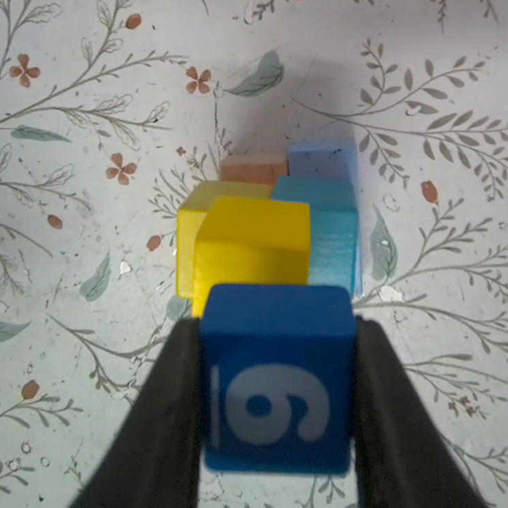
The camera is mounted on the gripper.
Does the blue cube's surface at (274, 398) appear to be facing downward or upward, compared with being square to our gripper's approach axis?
up

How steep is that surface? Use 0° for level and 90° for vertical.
5 deg

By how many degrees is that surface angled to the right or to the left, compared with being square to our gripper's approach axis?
2 deg left

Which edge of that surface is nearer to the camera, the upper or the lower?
upper

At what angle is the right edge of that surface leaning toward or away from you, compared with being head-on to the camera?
2 deg toward

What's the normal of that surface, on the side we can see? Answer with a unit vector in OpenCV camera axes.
[-0.08, 0.37, -0.92]

